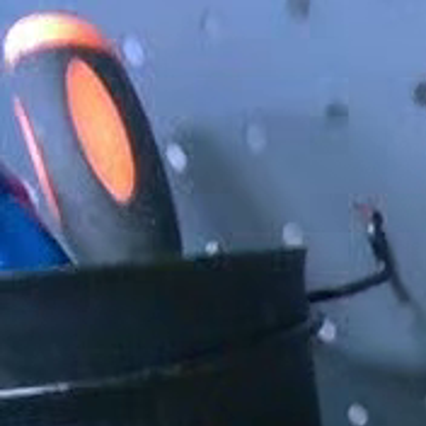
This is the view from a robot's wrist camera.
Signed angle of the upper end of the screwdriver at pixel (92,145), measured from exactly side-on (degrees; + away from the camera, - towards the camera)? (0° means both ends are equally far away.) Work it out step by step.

Ends: upper (48,13); lower (129,263)
Axis, lower to upper (right, down, forward): (-0.17, -0.98, 0.07)
Result: 7

